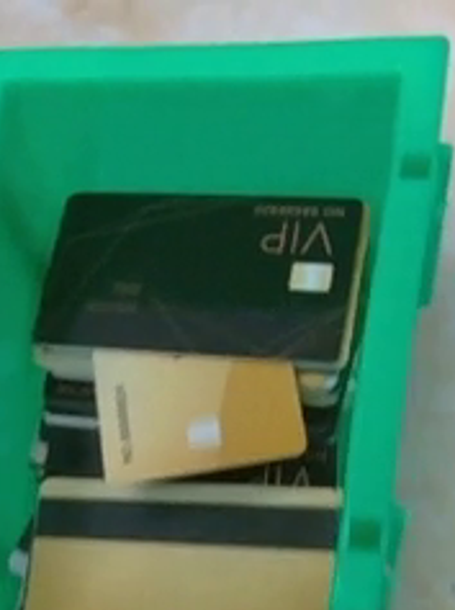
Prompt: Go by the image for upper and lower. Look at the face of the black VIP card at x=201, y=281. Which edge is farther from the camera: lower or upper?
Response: upper

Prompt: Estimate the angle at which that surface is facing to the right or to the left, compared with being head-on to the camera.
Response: left by 6 degrees

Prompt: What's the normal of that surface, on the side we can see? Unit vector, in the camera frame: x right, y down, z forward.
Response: (-0.07, -0.54, -0.84)

